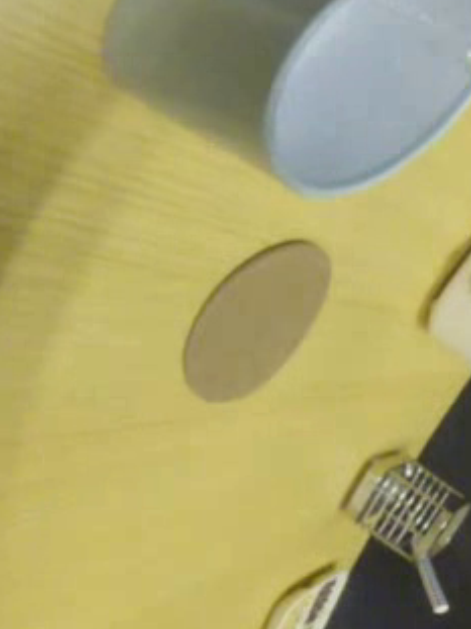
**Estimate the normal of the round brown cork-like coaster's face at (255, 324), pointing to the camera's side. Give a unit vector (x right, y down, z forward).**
[0.62, 0.53, -0.58]

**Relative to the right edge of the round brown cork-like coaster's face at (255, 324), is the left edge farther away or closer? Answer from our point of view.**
closer

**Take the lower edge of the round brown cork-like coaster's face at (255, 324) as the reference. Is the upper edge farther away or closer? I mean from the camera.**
closer

